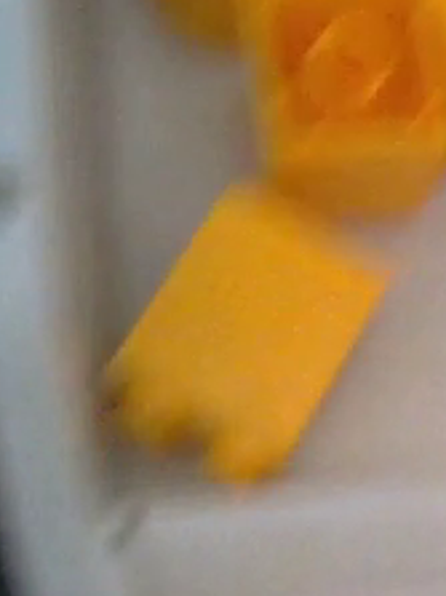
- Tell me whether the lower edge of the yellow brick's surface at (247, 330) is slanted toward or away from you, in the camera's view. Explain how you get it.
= Normal (right, down, forward): [0.01, -0.27, -0.96]
Result: toward
